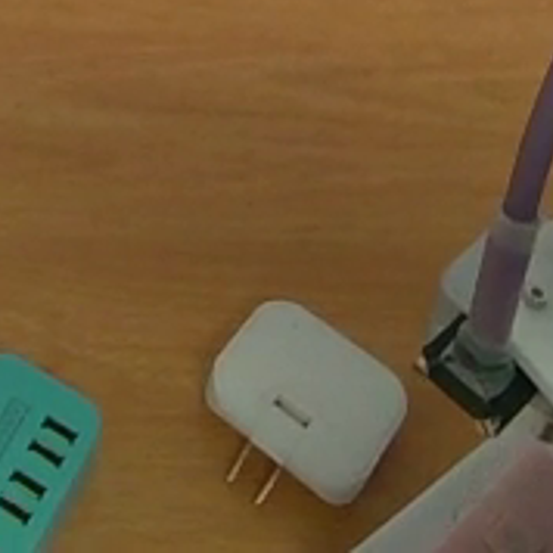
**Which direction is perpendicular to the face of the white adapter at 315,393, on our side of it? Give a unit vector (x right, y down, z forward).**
[0.21, -0.56, -0.80]

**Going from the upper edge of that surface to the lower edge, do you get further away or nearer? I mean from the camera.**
nearer

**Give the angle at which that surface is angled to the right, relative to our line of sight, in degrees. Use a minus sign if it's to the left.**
16

